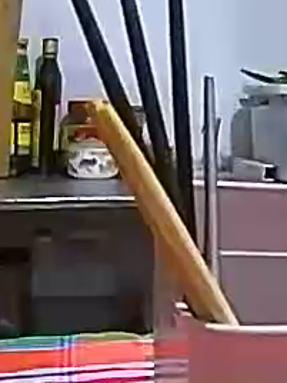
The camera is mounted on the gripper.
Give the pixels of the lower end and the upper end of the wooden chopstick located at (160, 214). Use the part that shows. (223, 330) and (97, 100)
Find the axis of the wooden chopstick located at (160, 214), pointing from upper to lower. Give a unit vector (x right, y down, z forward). [0.47, 0.87, 0.17]
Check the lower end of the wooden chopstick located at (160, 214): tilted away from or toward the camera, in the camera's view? away from the camera
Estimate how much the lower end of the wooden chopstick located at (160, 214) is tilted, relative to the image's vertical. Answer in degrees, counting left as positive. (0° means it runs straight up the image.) -29
